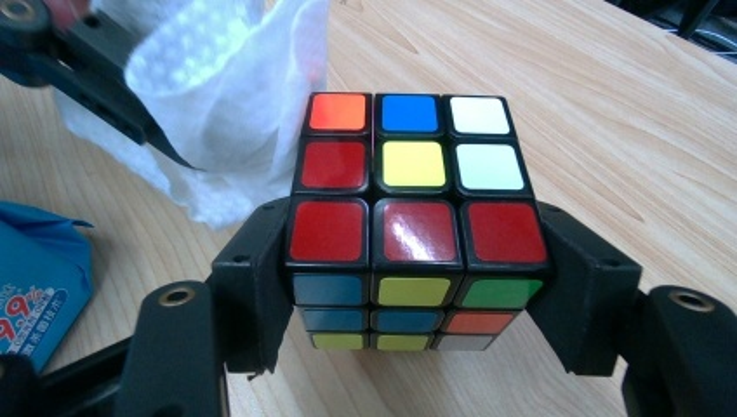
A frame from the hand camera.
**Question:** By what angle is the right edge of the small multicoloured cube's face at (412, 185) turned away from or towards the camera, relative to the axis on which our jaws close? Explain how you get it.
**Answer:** Normal (right, down, forward): [0.01, -0.53, -0.85]
Line between the fingertips: [1.00, 0.01, 0.01]
Result: 0 degrees

